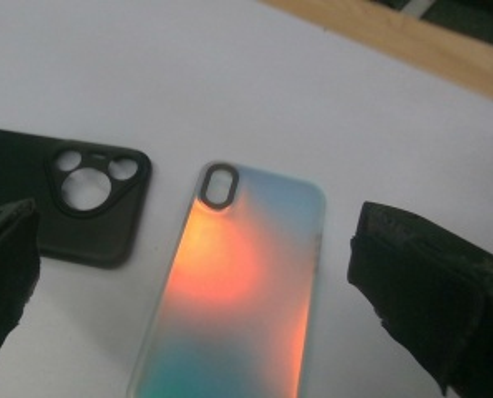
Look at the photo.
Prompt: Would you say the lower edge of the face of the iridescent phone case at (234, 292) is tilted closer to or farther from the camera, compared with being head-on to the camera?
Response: closer

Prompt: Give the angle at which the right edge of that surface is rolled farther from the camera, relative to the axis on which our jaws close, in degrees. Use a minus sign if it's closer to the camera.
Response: -2

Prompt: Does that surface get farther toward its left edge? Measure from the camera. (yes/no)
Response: no

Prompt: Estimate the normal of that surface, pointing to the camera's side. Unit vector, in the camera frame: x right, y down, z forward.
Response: (0.19, -0.49, -0.85)

